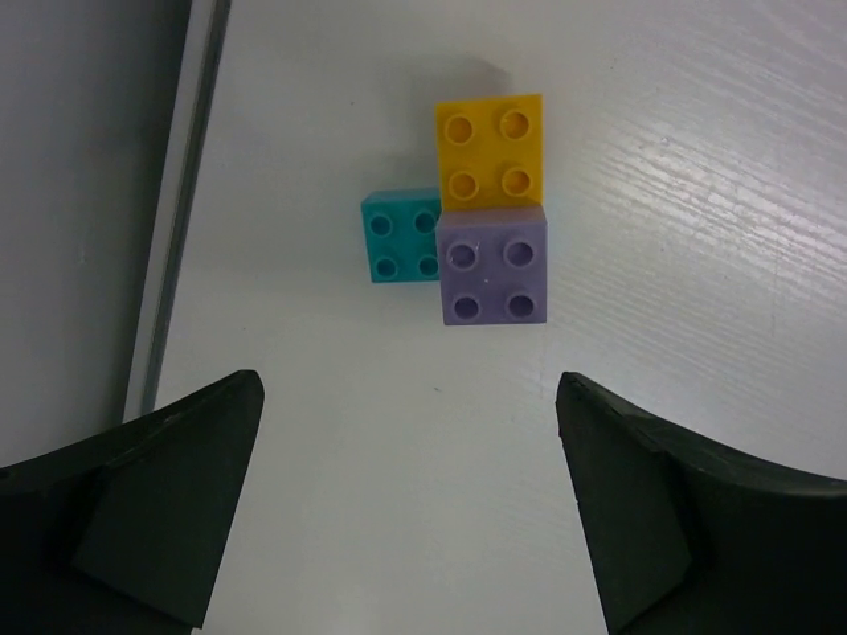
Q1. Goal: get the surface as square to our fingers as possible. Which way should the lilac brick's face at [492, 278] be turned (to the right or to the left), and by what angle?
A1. turn it 10 degrees right

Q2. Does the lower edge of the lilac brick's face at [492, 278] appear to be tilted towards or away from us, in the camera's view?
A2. away

